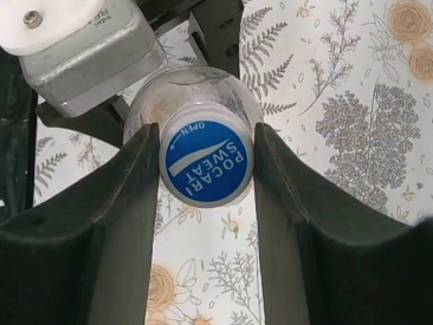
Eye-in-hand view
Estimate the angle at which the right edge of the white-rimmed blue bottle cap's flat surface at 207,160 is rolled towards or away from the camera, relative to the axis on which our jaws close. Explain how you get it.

Normal (right, down, forward): [0.07, 0.30, -0.95]
Line between the fingertips: [1.00, 0.00, 0.00]
Result: 4° away

